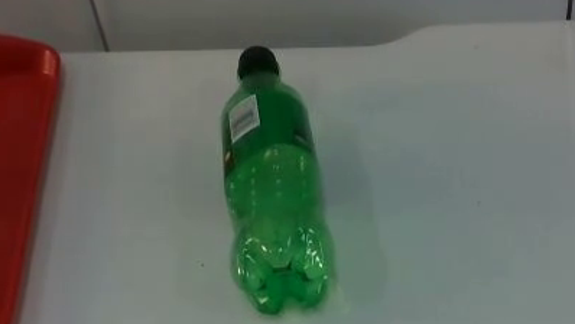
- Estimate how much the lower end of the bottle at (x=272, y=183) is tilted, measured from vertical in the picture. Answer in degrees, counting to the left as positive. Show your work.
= Ends: lower (x=286, y=312); upper (x=258, y=46)
Result: -6
